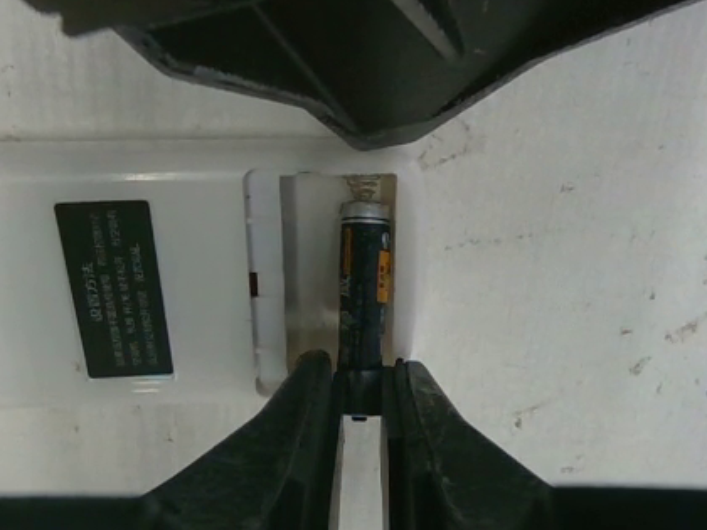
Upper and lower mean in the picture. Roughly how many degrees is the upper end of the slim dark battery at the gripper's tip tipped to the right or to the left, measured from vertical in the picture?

3° right

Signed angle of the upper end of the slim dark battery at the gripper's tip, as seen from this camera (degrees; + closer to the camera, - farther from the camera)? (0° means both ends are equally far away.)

2

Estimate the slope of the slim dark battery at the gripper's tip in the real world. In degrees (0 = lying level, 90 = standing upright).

22°

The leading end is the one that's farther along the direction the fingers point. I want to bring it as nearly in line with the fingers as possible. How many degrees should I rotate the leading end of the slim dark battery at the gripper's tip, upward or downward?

turn it 41° down

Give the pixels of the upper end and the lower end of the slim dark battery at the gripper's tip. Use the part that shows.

<369, 203> and <359, 371>

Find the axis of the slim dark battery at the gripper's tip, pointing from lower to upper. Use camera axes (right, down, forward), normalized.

(0.06, -1.00, 0.00)

